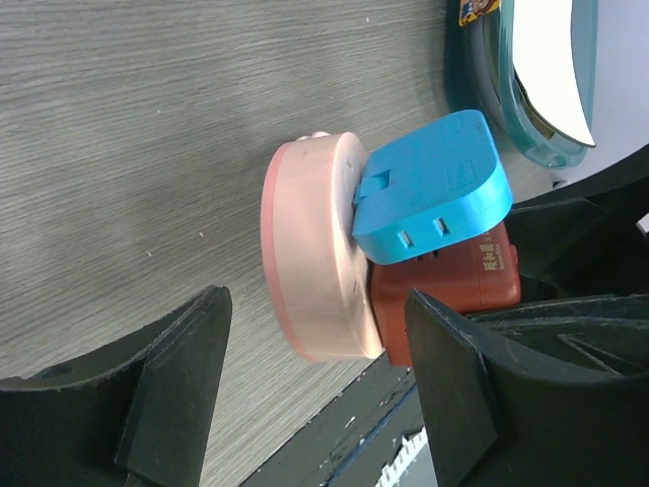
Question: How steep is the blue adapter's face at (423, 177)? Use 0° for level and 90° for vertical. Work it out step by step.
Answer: Normal (right, down, forward): (-0.50, -0.71, -0.49)
Up: (0.66, 0.01, -0.75)
Result: 87 deg

